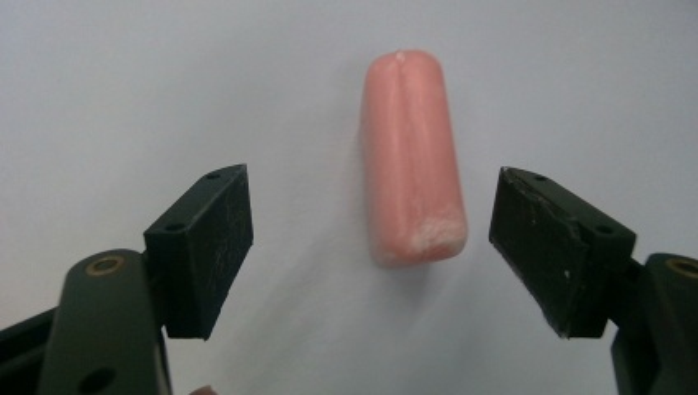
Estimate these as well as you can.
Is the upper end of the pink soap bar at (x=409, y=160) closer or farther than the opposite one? farther
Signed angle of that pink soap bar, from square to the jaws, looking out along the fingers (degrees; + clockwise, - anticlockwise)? -5
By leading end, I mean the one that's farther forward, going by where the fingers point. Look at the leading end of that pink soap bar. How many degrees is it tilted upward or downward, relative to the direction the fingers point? 59 deg up
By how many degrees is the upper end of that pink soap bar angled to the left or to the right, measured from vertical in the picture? 7 deg left
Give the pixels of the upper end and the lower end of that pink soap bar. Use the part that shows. (x=395, y=52) and (x=422, y=263)
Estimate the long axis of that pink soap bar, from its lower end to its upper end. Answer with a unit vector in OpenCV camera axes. (-0.08, -0.97, 0.24)
